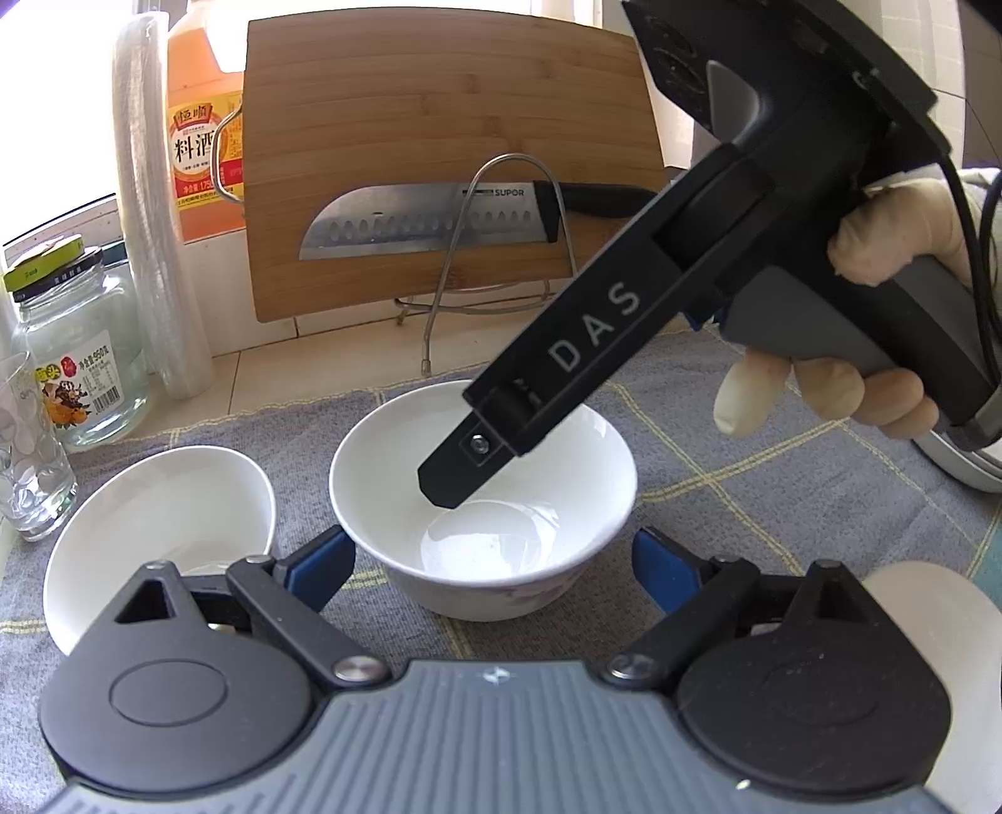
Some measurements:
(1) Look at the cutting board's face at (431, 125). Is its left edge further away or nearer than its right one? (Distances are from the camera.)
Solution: Nearer.
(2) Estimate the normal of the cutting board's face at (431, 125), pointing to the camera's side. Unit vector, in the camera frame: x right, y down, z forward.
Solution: (0.36, 0.15, -0.92)
